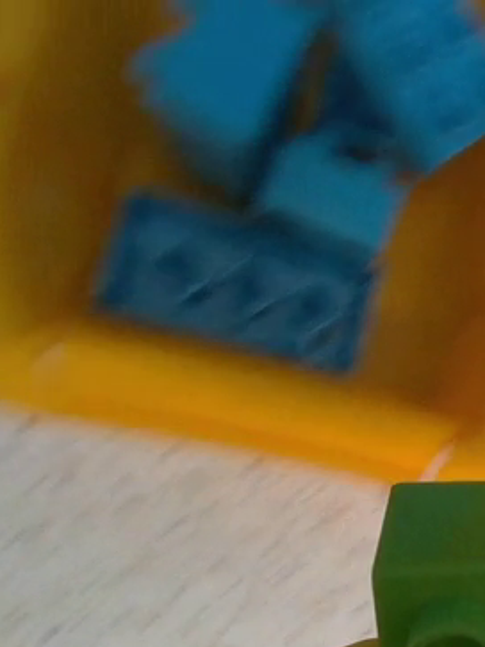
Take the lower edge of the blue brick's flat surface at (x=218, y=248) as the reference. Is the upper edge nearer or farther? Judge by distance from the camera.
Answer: farther
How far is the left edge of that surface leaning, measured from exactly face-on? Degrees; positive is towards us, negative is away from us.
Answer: -1
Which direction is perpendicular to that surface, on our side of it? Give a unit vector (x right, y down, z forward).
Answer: (0.00, -0.09, -1.00)
